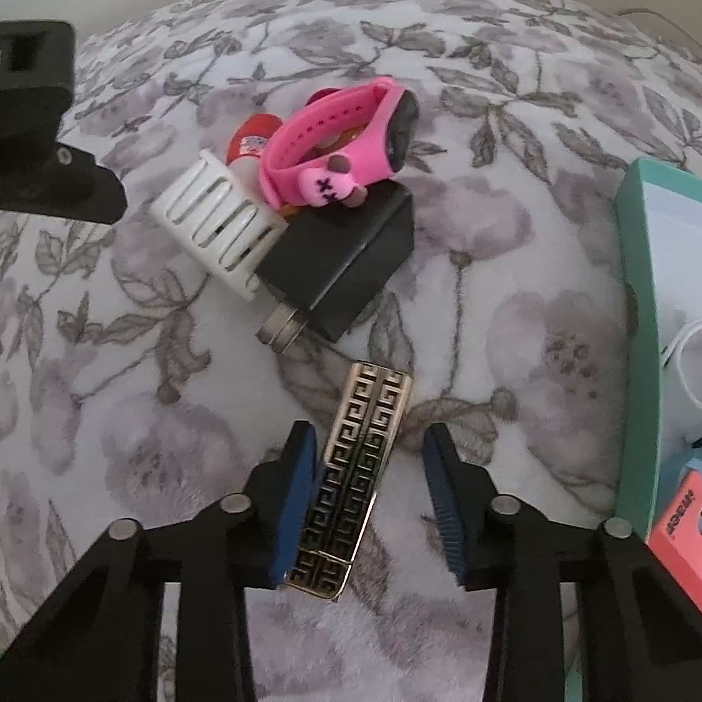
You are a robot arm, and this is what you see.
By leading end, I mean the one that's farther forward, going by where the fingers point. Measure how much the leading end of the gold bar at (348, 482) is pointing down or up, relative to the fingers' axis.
Up by 57°

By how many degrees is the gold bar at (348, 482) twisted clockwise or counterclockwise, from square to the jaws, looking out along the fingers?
Clockwise by 17°

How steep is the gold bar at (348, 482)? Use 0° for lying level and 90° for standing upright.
0°

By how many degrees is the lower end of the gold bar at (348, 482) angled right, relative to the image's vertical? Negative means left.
-15

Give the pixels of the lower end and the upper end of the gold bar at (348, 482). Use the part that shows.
(316, 596) and (379, 366)

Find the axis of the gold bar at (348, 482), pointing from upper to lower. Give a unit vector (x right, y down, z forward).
[-0.27, 0.93, -0.24]

